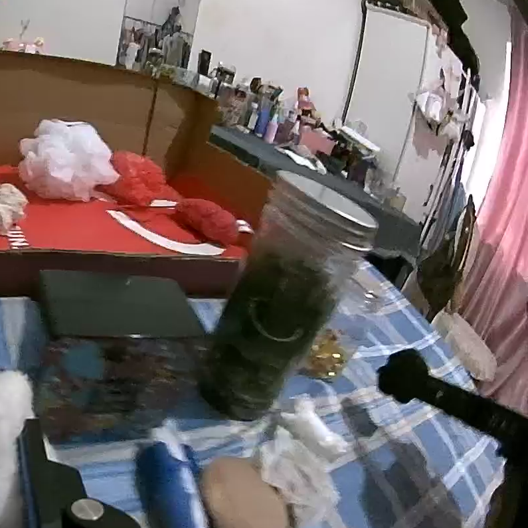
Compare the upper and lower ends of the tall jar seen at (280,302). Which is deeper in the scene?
Lower.

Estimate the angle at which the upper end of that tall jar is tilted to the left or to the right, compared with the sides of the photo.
Right by 25 degrees.

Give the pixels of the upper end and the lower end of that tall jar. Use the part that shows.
(325,185) and (221,412)

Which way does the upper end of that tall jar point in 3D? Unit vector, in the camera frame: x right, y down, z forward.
[0.38, -0.87, -0.32]

